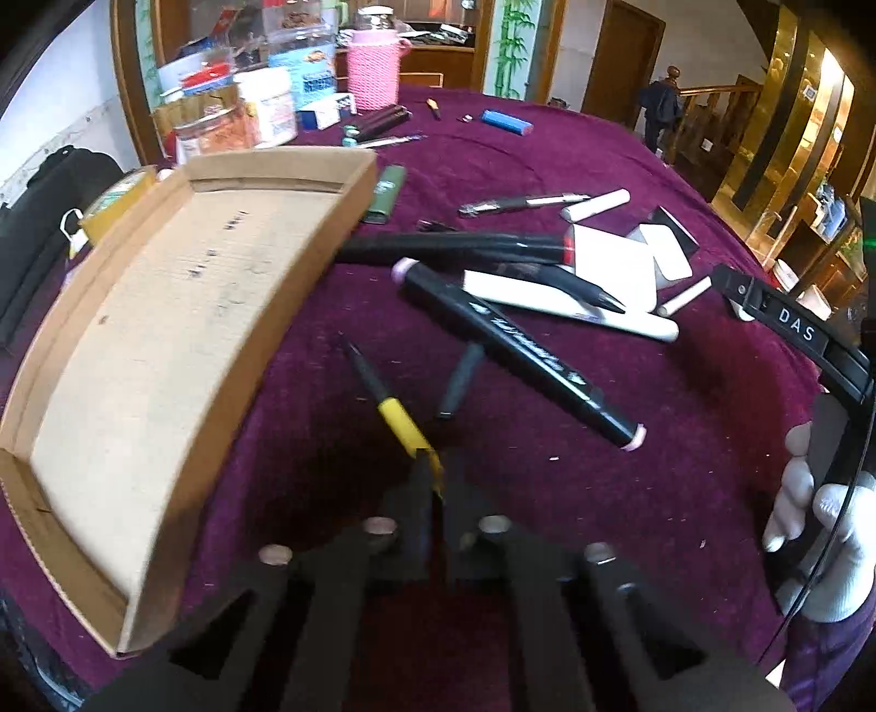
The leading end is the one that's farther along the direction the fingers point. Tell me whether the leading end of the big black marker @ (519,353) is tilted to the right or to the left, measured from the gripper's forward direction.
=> Left
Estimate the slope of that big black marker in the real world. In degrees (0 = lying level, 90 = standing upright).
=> 6 deg
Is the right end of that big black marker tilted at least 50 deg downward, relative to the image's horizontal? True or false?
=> False
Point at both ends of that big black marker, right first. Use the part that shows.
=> (639,447) and (394,267)
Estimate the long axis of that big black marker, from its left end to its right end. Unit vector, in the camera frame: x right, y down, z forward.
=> (0.79, 0.58, -0.20)
